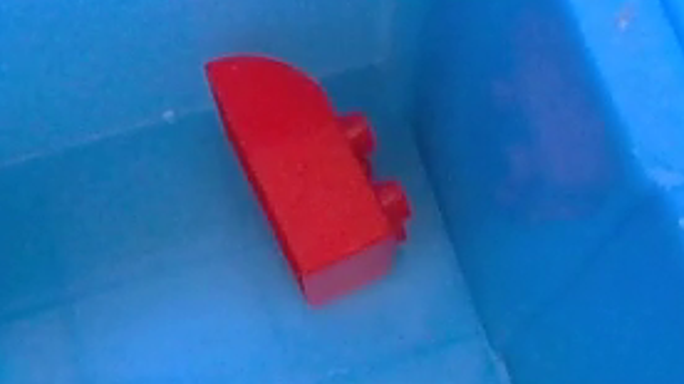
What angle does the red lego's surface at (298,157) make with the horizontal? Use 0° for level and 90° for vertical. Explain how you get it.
Normal (right, down, forward): x=-0.08, y=-0.32, z=-0.94
Up: x=0.00, y=-0.31, z=-0.95
Result: 5°.
